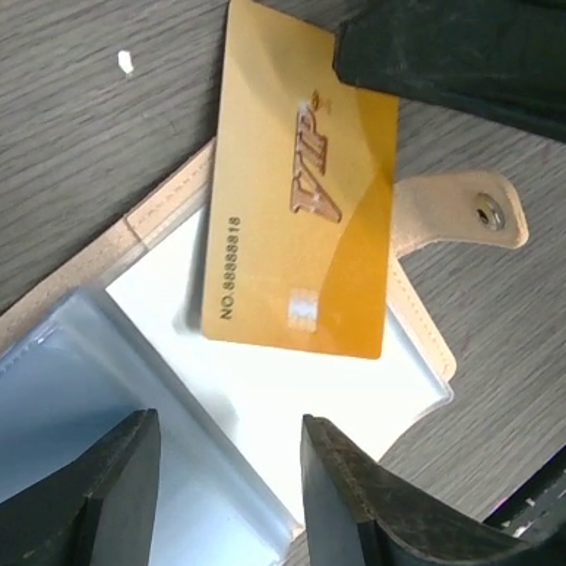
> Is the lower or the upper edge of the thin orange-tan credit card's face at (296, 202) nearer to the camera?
Lower
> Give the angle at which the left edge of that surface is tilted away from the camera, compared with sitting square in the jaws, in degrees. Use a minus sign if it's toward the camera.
-24
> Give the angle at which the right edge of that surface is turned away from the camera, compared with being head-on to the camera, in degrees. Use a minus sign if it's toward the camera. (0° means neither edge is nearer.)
30
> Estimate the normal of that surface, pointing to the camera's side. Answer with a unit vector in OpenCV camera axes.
[0.47, -0.11, -0.87]
